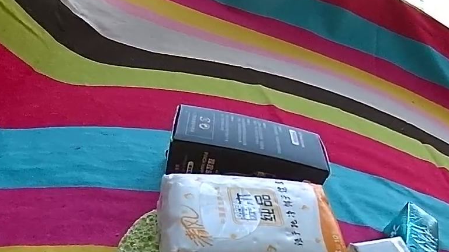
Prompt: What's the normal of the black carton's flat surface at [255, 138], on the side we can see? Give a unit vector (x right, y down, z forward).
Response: x=0.23, y=-0.81, z=-0.54

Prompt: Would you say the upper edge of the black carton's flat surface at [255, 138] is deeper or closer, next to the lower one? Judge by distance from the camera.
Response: Deeper

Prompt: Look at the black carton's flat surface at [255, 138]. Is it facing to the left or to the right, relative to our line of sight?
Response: Right

